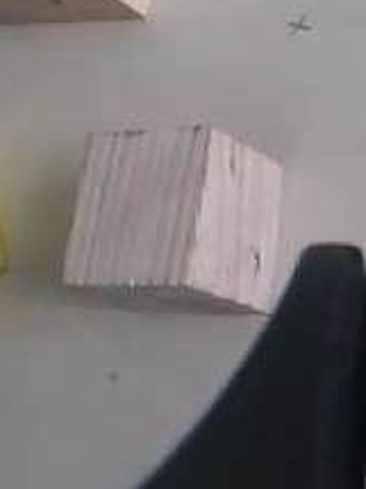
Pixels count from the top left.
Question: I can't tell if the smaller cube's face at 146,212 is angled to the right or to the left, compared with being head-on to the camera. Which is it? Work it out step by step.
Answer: Normal (right, down, forward): [-0.55, -0.20, -0.81]
Result: Left.

